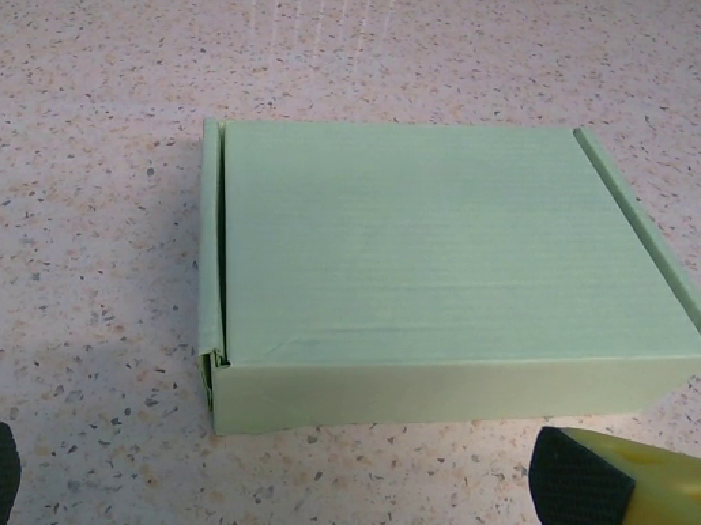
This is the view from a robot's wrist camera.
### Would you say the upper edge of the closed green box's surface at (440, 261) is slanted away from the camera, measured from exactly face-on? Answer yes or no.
Yes

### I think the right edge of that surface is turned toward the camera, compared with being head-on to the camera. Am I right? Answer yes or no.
No

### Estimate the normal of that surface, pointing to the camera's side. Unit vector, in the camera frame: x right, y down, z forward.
x=0.20, y=-0.61, z=-0.77

